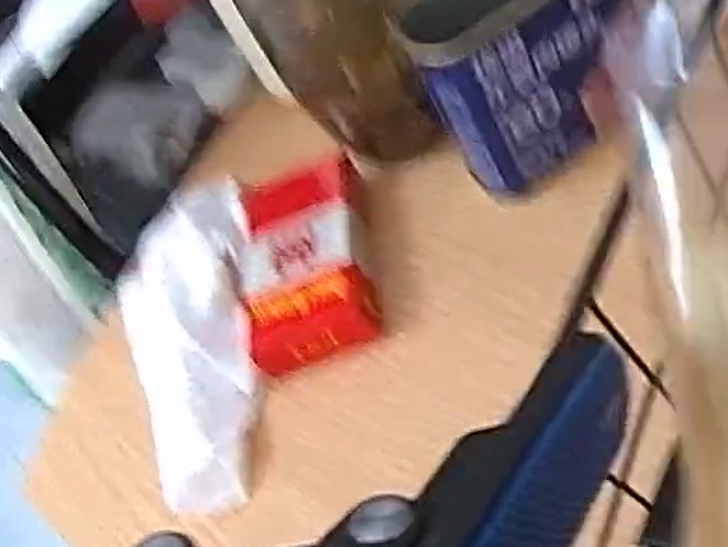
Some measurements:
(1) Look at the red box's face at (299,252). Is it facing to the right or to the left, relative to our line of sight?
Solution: Left
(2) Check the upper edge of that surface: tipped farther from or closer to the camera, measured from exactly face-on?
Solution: Farther
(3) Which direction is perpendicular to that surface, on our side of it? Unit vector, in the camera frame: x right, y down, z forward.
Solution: (-0.47, -0.53, -0.71)
